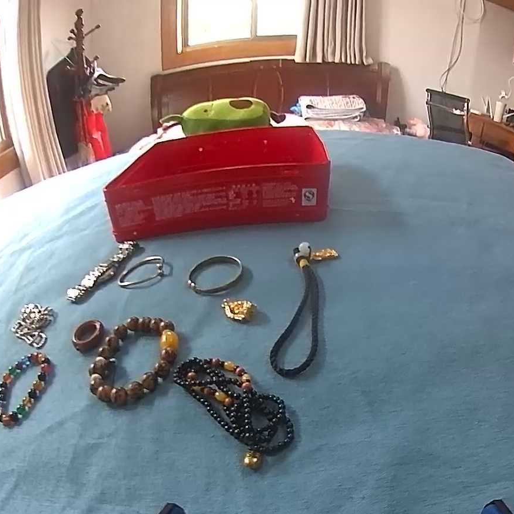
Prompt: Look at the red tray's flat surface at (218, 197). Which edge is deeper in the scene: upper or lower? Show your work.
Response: Normal (right, down, forward): (-0.02, 0.49, -0.87)
Result: Lower.

